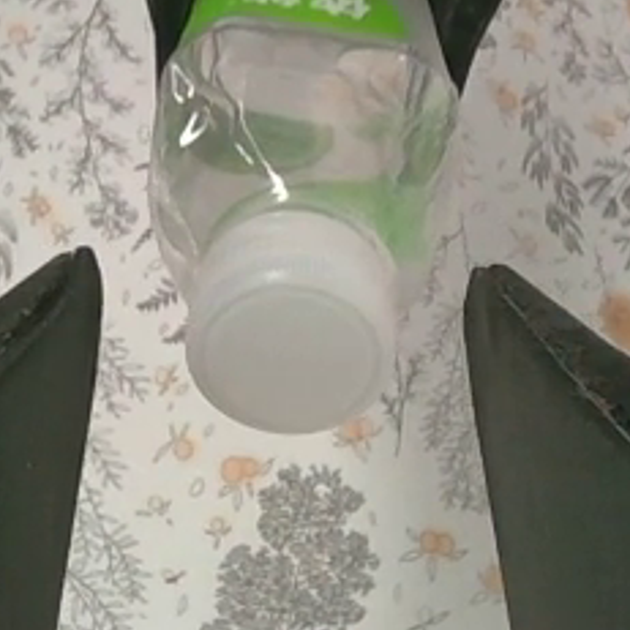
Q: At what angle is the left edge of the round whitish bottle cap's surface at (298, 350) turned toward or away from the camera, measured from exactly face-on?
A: 4 degrees toward the camera
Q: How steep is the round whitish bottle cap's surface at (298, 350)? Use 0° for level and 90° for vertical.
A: 55 degrees
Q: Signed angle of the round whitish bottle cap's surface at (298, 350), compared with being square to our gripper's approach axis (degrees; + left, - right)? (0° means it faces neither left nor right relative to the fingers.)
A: -4
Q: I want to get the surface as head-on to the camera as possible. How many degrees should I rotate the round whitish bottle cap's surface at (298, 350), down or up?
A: Turn it 36 degrees up
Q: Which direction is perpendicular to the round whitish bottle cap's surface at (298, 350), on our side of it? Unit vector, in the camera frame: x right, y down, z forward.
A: (0.07, 0.56, -0.82)
